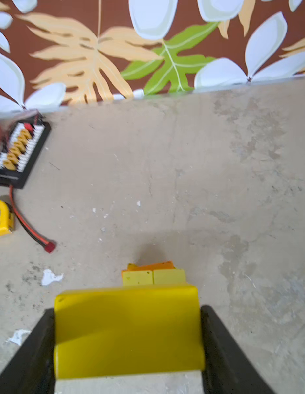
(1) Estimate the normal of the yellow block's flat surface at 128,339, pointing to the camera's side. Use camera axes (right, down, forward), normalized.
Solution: x=0.06, y=-0.24, z=-0.97
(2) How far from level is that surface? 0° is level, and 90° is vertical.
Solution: 16 degrees
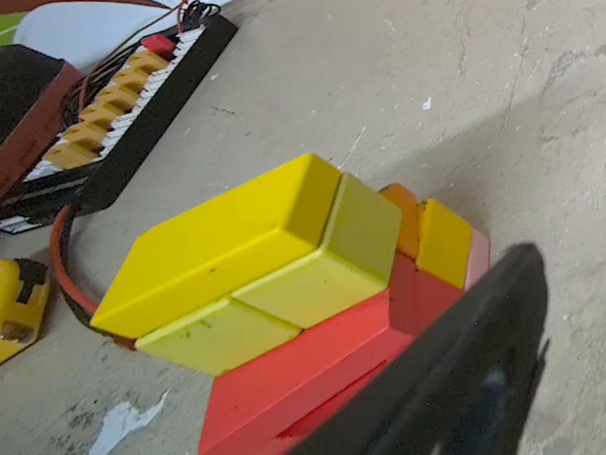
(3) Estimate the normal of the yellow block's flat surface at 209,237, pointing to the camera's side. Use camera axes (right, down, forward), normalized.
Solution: x=-0.69, y=-0.48, z=-0.54
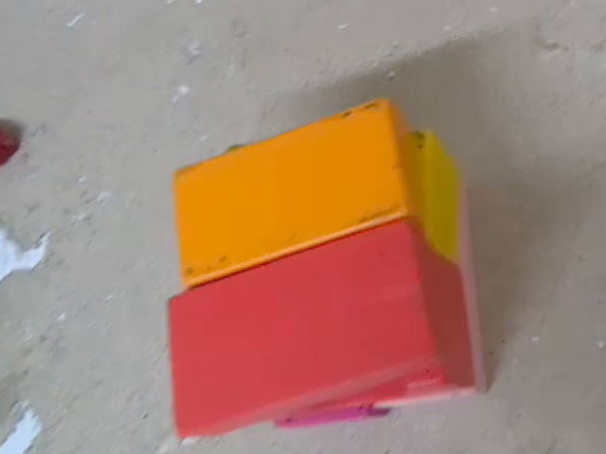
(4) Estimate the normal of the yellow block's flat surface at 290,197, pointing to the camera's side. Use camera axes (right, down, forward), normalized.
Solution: x=-0.45, y=-0.28, z=-0.85
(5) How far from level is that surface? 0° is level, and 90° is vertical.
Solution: 2 degrees
